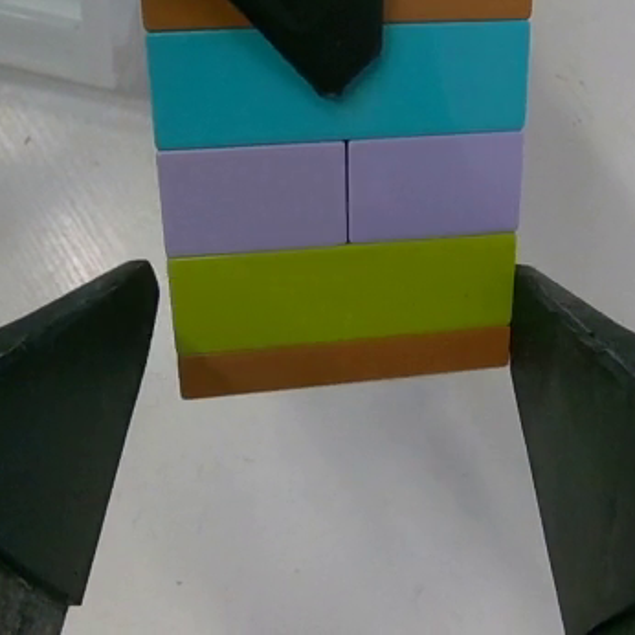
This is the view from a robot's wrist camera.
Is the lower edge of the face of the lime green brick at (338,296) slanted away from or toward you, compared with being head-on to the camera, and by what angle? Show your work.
Normal (right, down, forward): [0.12, 0.50, -0.86]
Result: 29 degrees away.
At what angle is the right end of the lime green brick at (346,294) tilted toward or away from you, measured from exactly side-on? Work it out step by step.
Ends: right (519,273); left (172,315)
Axis, left to right (right, down, forward): [0.99, -0.12, 0.08]
Result: 7 degrees away.
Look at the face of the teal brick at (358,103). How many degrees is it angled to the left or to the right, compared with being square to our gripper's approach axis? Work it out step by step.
Normal (right, down, forward): [0.12, 0.46, -0.88]
Fingers: [0.04, -0.87, 0.50]
Result: 12 degrees right.
